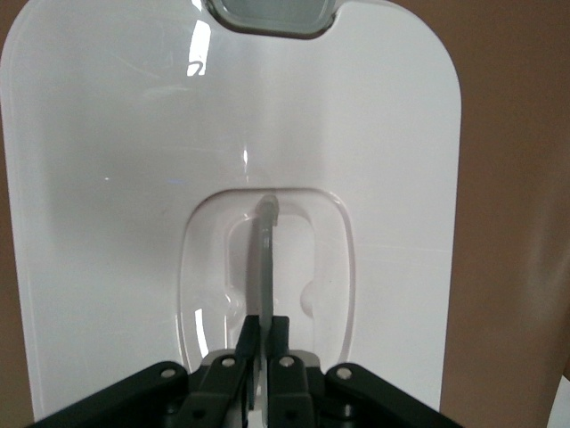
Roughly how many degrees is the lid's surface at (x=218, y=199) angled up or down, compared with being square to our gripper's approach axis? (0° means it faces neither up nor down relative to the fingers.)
5 deg down
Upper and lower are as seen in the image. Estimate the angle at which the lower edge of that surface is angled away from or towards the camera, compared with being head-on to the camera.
6 deg away from the camera
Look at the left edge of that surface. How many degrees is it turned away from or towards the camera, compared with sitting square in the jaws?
9 deg towards the camera
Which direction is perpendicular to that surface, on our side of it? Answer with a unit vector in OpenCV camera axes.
[0.15, 0.15, -0.98]
